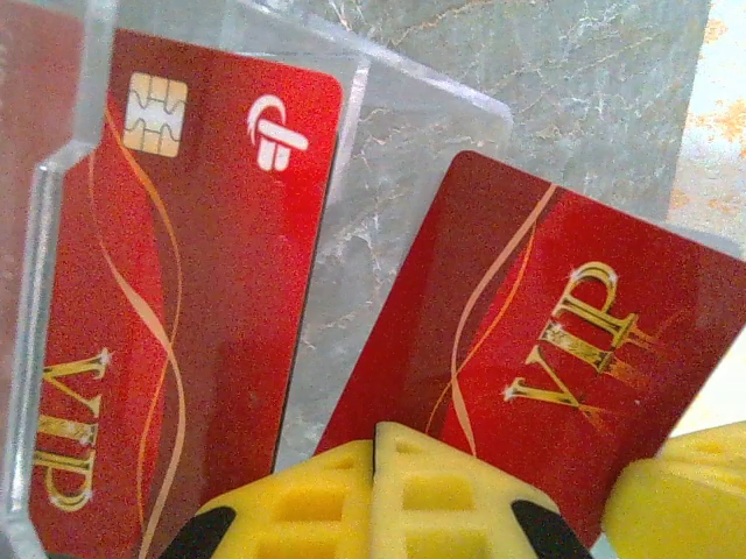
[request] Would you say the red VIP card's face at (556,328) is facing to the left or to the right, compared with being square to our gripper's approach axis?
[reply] left
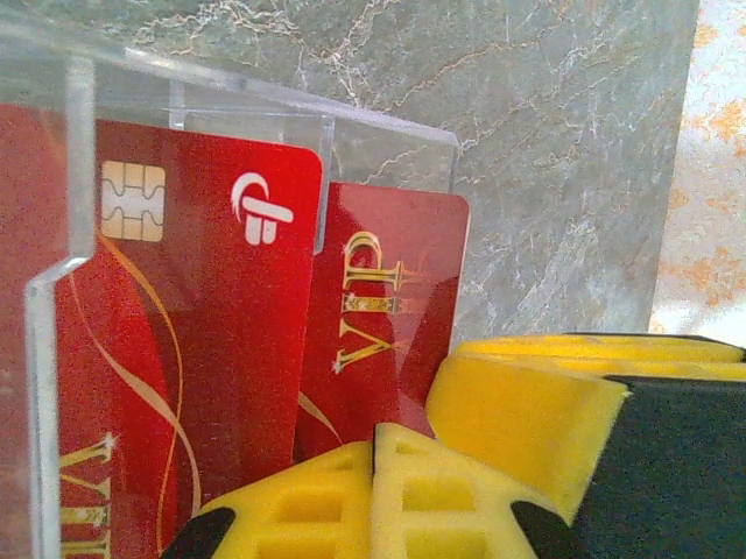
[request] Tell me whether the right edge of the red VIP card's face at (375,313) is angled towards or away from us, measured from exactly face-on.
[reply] away
